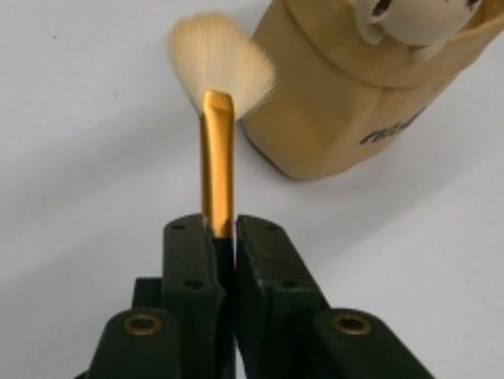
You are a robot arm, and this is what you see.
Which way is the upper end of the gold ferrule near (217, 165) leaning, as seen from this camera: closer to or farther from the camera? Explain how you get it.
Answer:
Ends: upper (215, 90); lower (219, 237)
Axis, lower to upper (right, down, forward): x=-0.04, y=-0.98, z=0.21
Result: Farther
